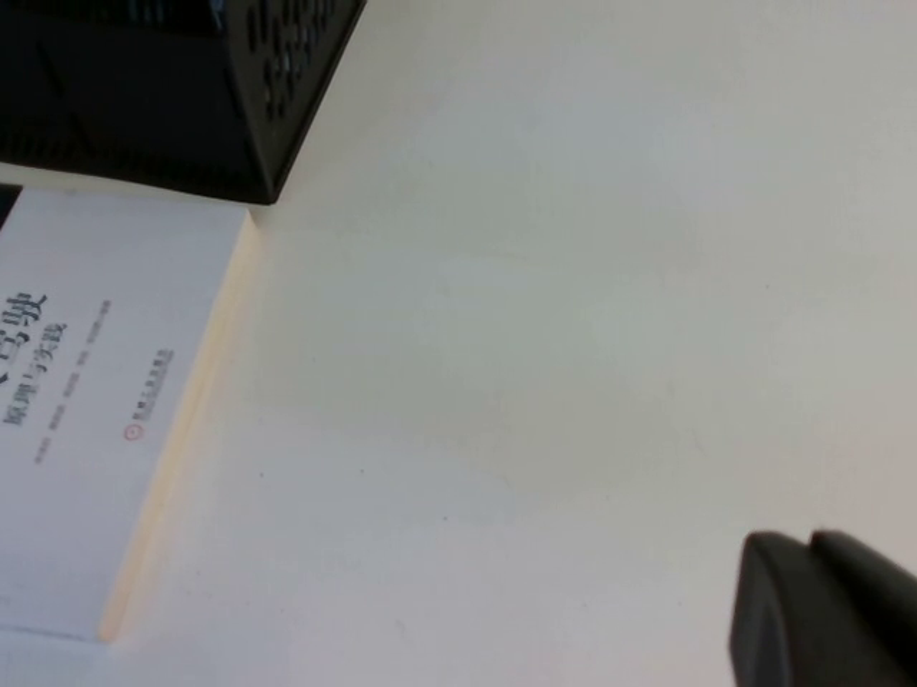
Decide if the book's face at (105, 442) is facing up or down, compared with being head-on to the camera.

Up.

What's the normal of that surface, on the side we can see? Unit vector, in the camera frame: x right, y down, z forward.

[0.05, -0.54, -0.84]

